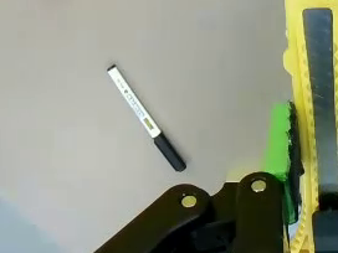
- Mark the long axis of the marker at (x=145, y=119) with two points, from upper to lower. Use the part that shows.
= (x=110, y=66) and (x=183, y=170)
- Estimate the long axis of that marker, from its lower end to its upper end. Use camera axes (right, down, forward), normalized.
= (-0.56, -0.80, -0.23)
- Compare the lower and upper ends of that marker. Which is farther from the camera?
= Lower
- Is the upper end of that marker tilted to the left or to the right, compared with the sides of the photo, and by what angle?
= Left by 35 degrees
